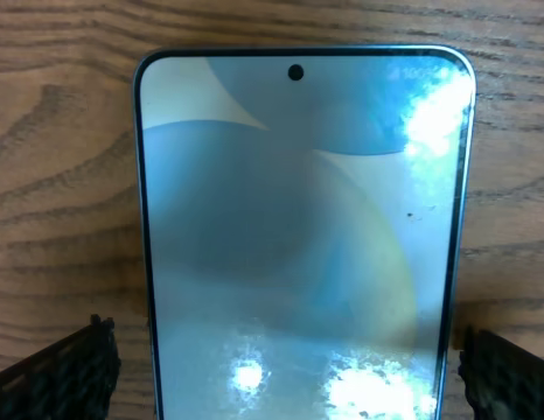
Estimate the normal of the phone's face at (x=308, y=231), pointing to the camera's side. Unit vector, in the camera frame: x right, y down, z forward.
x=-0.13, y=0.21, z=-0.97
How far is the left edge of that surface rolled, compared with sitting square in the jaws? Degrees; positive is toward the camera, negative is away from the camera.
-4
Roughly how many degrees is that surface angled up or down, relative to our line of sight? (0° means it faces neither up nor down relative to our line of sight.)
down by 15 degrees
